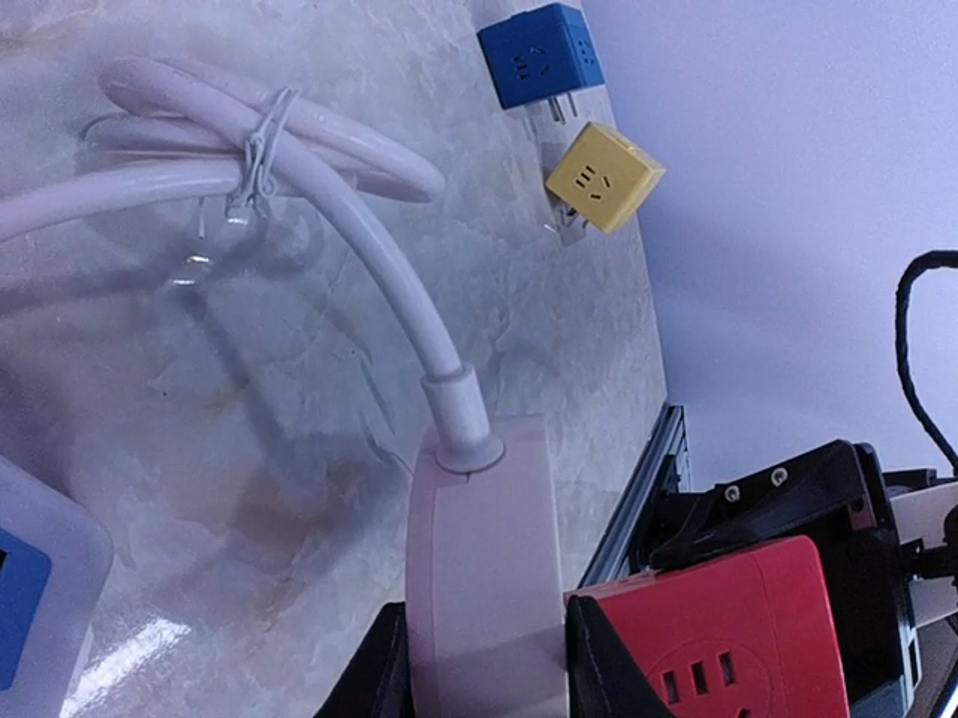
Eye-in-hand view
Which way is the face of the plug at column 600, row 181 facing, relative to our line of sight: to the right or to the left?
left

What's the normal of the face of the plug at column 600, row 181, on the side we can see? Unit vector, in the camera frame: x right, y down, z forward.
x=-0.38, y=0.37, z=-0.85

